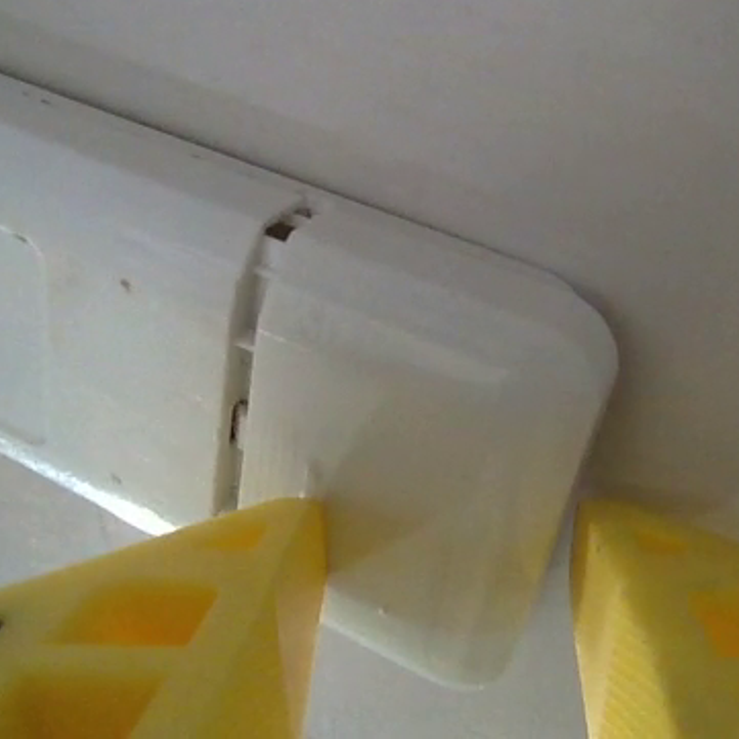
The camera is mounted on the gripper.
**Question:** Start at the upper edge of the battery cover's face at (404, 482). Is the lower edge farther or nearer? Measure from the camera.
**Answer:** Farther

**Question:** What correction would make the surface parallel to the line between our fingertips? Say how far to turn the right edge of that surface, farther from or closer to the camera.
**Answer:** Turn it 14 degrees farther from the camera

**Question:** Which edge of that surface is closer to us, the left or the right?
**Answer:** The right edge

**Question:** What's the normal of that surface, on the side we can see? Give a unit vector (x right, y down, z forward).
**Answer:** x=-0.32, y=0.51, z=-0.80

